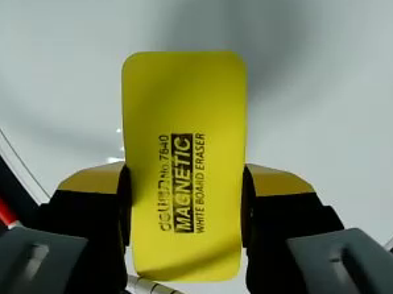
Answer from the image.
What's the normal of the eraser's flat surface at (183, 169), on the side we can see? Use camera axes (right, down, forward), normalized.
[0.00, 0.24, -0.97]
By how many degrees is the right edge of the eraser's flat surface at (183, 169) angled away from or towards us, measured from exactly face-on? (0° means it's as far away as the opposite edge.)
Towards us by 3°.
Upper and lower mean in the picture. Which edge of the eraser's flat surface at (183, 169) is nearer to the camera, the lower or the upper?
The upper edge.
